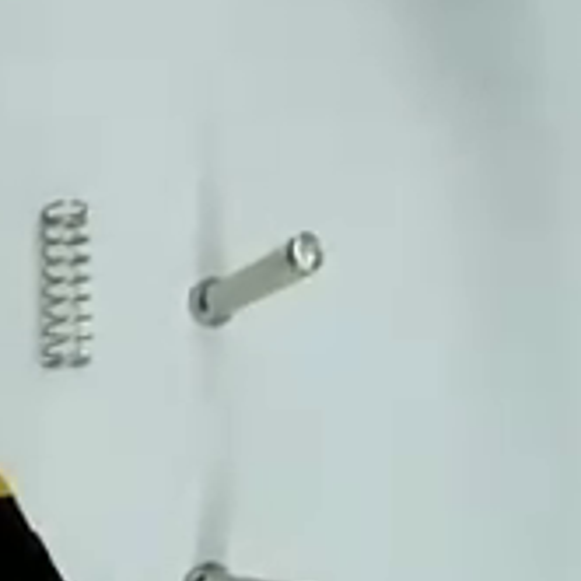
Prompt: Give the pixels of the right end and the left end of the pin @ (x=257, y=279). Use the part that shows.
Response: (x=321, y=245) and (x=192, y=312)

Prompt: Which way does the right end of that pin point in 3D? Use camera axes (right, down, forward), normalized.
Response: [0.58, -0.23, -0.78]

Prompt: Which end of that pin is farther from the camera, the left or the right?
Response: Left.

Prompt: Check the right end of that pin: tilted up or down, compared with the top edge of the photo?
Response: Up.

